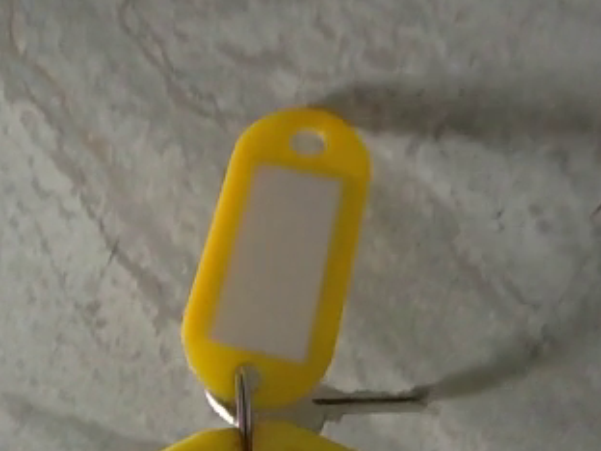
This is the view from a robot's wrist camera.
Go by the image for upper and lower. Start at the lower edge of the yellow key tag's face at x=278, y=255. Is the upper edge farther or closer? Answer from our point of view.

Farther.

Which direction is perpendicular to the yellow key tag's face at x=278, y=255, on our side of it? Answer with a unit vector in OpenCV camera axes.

(0.10, -0.30, -0.95)

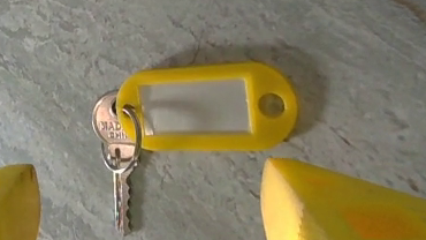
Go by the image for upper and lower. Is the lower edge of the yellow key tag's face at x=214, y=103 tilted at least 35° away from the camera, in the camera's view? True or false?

False.

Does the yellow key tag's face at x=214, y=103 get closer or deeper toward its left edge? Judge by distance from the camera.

Deeper.

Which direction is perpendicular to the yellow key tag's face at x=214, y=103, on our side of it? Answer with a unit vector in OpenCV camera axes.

(-0.28, 0.32, -0.90)

